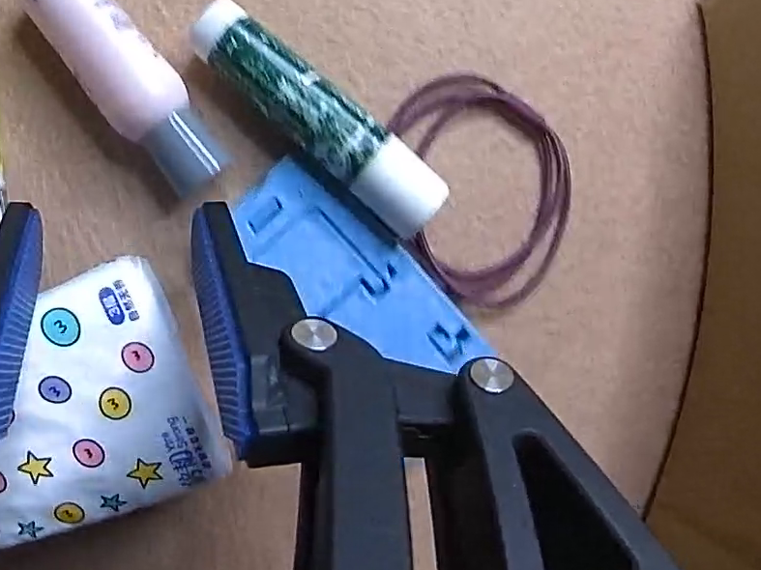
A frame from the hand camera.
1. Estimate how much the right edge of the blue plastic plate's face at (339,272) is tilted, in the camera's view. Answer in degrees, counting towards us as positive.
-3
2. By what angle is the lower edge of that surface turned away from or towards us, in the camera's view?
2° away
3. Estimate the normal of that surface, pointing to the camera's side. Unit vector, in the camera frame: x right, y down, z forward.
[0.12, 0.06, -0.99]
